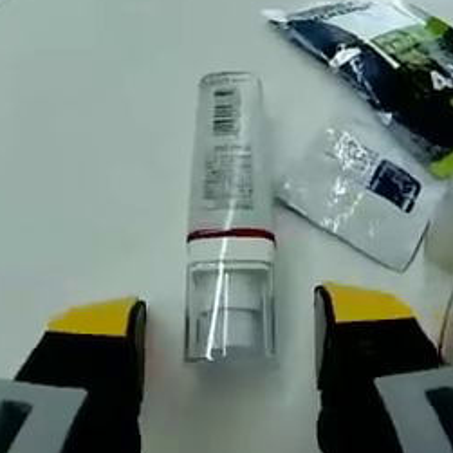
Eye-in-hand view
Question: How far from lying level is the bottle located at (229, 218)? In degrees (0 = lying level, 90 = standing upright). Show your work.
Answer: Ends: lower (228, 362); upper (230, 73)
Axis, upper to lower (right, down, forward): (-0.01, 0.91, -0.42)
Up: (-0.03, -0.49, -0.87)
Result: 4 deg.

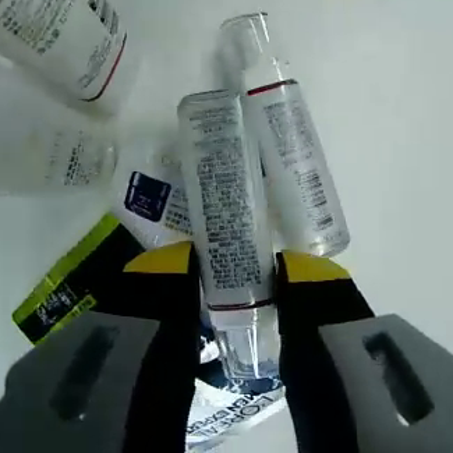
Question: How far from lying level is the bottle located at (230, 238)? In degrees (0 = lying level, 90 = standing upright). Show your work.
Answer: Ends: upper (207, 92); lower (257, 379)
Axis, lower to upper (right, down, forward): (-0.16, -0.97, -0.19)
Up: (-0.01, 0.13, -0.99)
Result: 4 deg.

